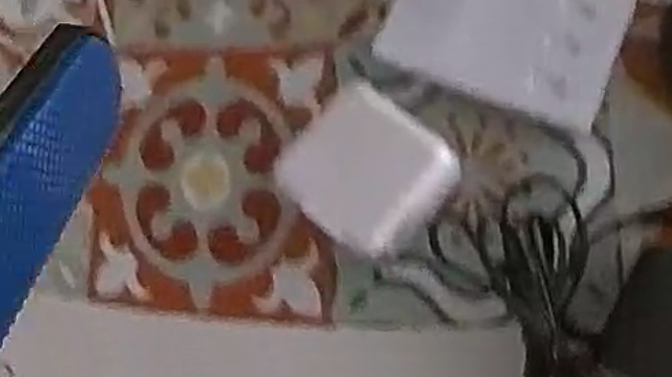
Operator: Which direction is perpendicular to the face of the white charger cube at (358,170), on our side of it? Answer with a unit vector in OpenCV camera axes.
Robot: [-0.29, -0.17, -0.94]
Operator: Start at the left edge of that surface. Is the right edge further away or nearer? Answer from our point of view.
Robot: Nearer
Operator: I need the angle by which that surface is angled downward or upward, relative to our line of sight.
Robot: Up by 11 degrees
